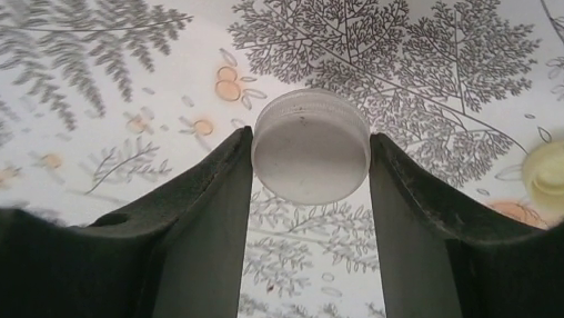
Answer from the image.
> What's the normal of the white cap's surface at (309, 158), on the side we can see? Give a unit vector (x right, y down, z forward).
x=-0.07, y=0.63, z=-0.77
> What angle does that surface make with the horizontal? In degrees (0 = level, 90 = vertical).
8 degrees
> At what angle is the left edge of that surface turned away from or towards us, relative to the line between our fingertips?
0 degrees
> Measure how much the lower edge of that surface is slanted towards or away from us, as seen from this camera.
39 degrees away from us
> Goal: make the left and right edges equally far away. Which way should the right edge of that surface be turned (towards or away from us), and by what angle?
turn it 1 degree away from us
